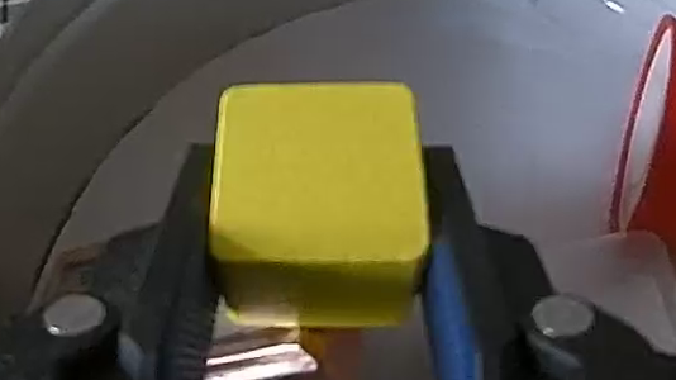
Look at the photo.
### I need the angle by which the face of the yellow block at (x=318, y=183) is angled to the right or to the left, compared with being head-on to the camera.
Left by 2 degrees.

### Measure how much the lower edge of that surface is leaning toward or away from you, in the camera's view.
Toward by 30 degrees.

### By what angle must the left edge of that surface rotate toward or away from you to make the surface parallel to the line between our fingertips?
Turn it toward me by 3 degrees.

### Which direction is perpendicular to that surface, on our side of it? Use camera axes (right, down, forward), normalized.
x=-0.01, y=-0.49, z=-0.87

